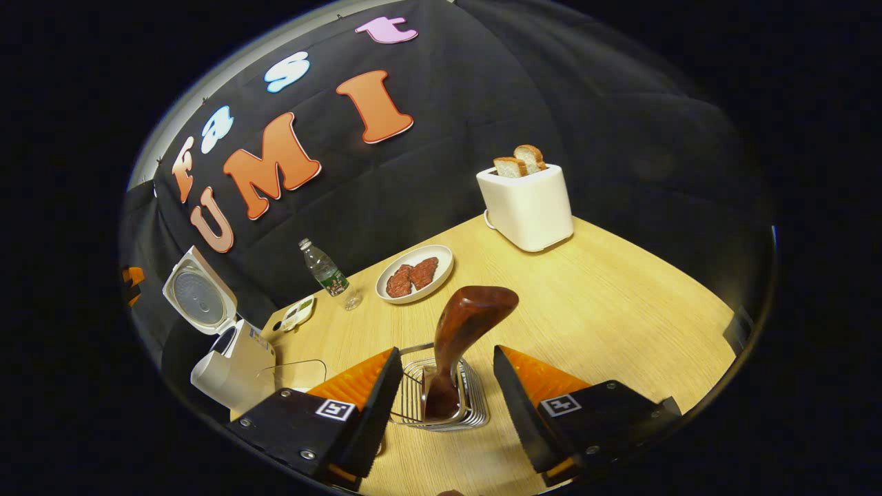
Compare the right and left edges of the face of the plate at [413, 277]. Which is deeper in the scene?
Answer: left
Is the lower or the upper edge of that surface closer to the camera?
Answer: lower
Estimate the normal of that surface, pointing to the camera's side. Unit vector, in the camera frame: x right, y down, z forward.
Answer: x=-0.44, y=-0.78, z=-0.45
